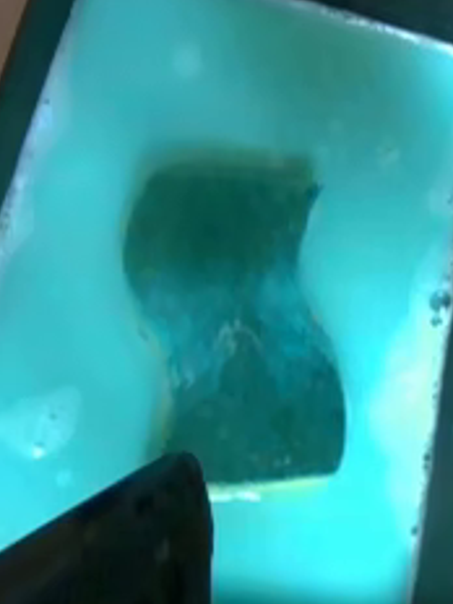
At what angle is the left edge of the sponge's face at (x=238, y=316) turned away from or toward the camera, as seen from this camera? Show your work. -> Normal (right, down, forward): [0.06, -0.18, -0.98]
Result: toward by 4°
